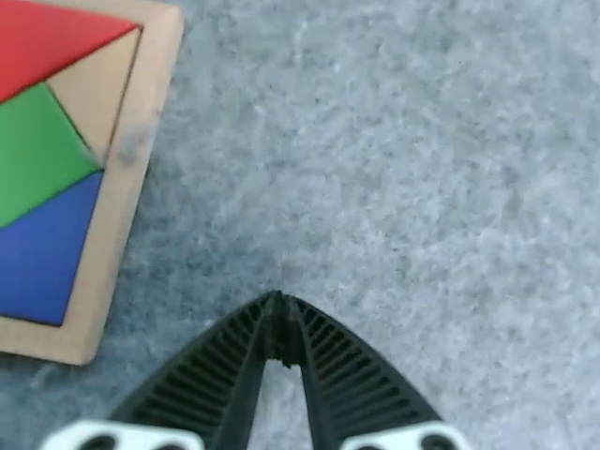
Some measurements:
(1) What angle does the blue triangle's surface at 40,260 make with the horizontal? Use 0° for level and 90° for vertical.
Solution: 1°
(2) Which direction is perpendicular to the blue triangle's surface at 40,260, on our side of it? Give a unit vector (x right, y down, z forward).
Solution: x=0.04, y=-0.15, z=-0.99
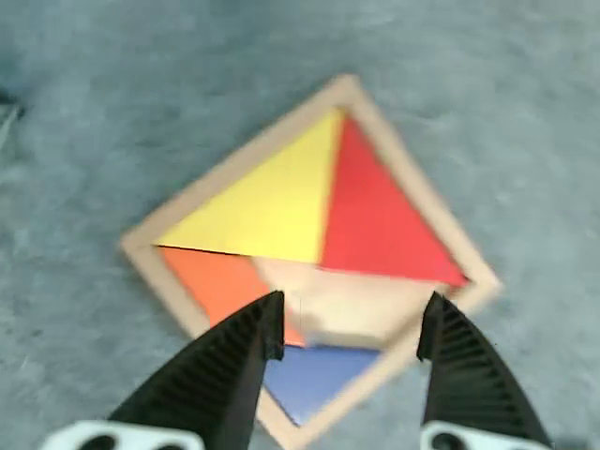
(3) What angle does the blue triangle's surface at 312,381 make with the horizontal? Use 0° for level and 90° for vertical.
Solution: 0°
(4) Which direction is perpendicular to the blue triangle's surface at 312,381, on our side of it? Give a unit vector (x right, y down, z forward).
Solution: x=0.08, y=0.00, z=-1.00
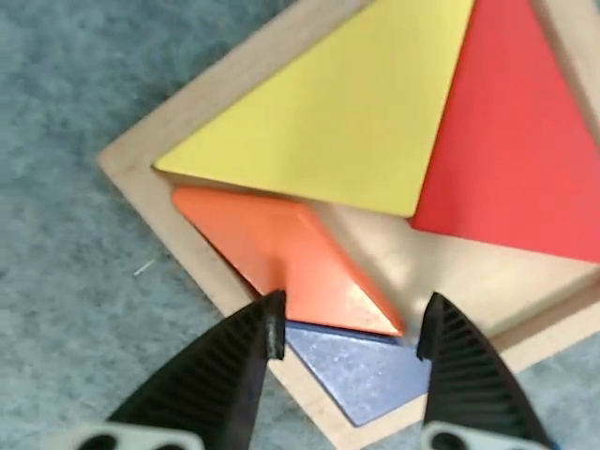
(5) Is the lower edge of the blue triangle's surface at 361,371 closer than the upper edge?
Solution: nope
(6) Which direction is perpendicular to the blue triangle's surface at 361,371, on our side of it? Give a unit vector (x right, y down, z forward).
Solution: x=-0.01, y=0.33, z=-0.94
